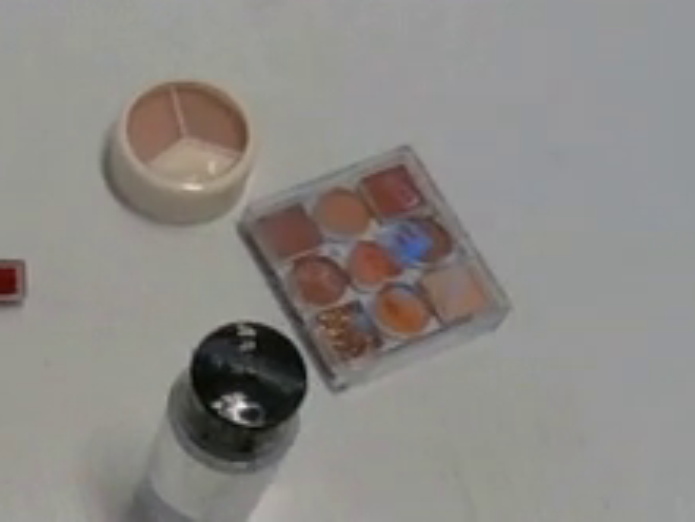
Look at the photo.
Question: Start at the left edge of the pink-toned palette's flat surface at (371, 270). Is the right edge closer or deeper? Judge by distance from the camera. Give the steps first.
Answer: Normal (right, down, forward): x=0.30, y=-0.52, z=-0.80
Result: Deeper

